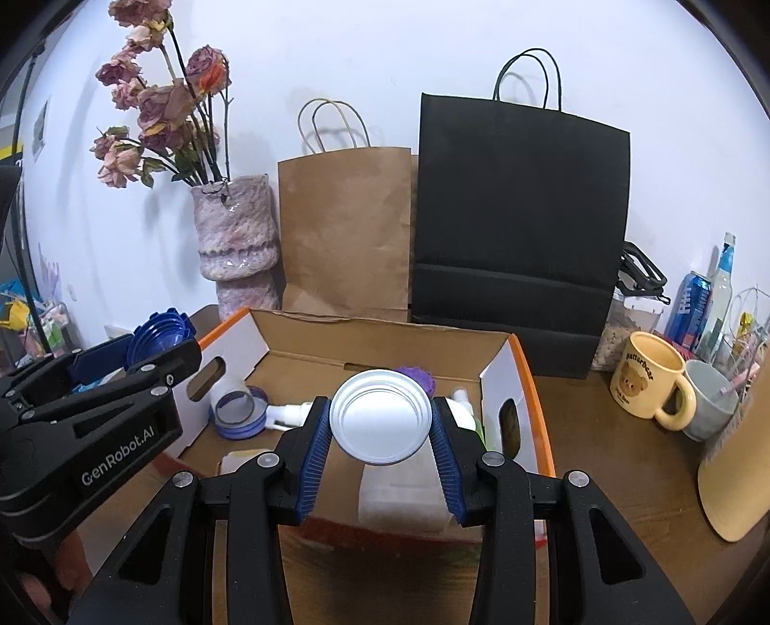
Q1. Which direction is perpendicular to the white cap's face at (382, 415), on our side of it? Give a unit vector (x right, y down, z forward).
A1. [0.07, -0.61, -0.79]

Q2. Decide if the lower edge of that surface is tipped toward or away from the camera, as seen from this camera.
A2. Toward the camera

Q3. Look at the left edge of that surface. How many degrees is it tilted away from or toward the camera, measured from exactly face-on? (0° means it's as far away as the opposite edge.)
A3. 4° toward the camera

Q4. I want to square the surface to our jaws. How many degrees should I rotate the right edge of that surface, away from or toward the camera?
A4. Turn it 3° toward the camera

